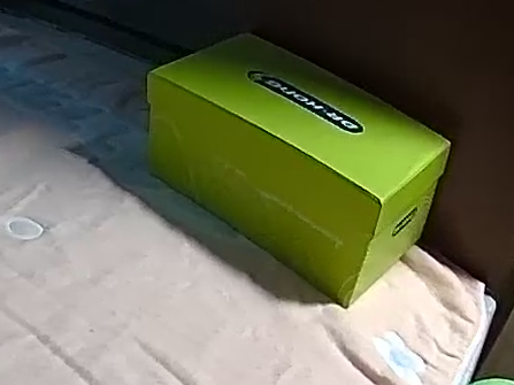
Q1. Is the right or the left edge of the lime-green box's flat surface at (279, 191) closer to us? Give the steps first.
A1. Normal (right, down, forward): [-0.58, 0.33, -0.74]
Result: the right edge

